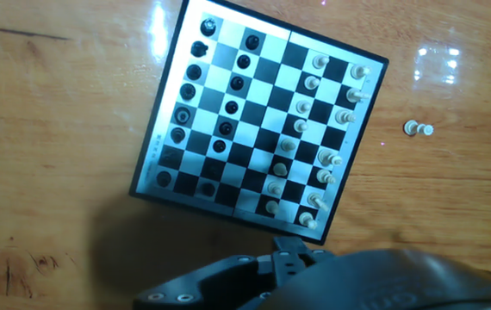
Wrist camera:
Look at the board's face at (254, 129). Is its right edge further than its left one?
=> Yes.
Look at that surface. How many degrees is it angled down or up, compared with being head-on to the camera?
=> Down by 6°.
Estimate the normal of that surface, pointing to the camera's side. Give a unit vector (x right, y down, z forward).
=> x=0.19, y=0.16, z=-0.97
